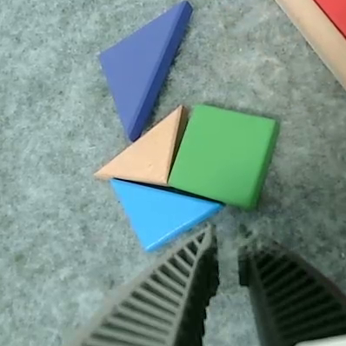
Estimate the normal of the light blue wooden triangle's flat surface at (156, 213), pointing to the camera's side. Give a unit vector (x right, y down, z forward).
[-0.44, -0.25, -0.86]
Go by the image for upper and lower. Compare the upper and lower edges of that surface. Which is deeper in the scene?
The upper edge
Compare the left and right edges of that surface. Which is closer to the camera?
The right edge
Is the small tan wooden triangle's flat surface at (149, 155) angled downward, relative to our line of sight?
Nope
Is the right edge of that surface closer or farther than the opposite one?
Closer
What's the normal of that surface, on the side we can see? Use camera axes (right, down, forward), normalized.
[-0.49, -0.28, -0.83]
